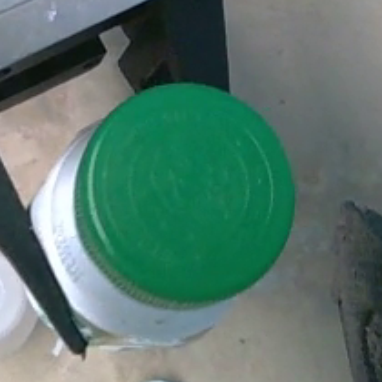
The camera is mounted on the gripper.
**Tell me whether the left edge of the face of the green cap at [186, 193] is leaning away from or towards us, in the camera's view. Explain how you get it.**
Normal (right, down, forward): (0.25, -0.08, -0.97)
Result: Towards us.

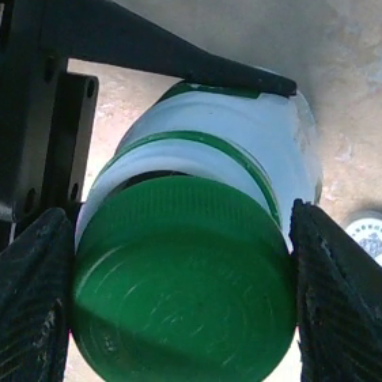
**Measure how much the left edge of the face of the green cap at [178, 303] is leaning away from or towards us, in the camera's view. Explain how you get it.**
Normal (right, down, forward): (0.01, 0.38, -0.92)
Result: Away from us by 1 deg.

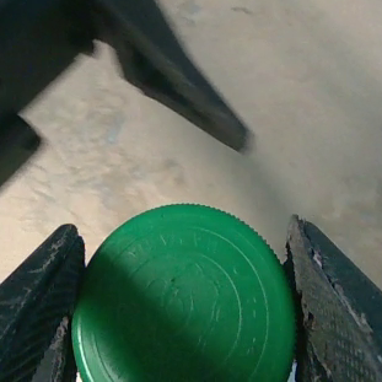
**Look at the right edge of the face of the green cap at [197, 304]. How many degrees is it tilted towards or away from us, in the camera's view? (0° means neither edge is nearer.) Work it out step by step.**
Normal (right, down, forward): (-0.03, -0.31, -0.95)
Result: Towards us by 1 deg.

